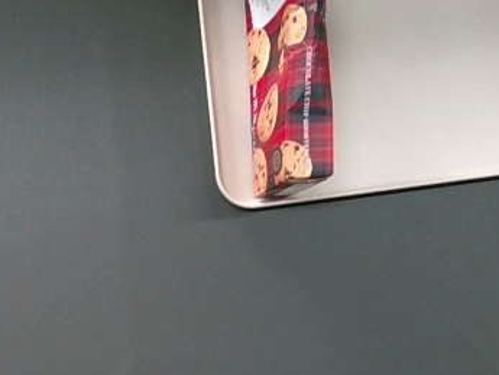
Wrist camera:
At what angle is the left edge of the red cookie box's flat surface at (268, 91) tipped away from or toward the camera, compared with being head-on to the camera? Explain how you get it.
Normal (right, down, forward): (-0.91, -0.03, -0.41)
Result: away by 65 degrees

